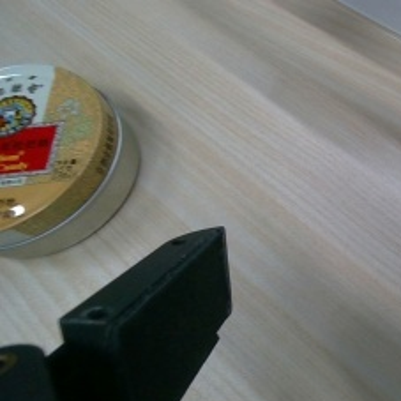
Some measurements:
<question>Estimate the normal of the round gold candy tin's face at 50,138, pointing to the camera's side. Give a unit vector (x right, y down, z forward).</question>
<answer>[-0.39, -0.41, -0.82]</answer>
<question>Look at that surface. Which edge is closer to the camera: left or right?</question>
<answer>Right.</answer>
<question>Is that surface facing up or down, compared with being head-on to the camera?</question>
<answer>Up.</answer>
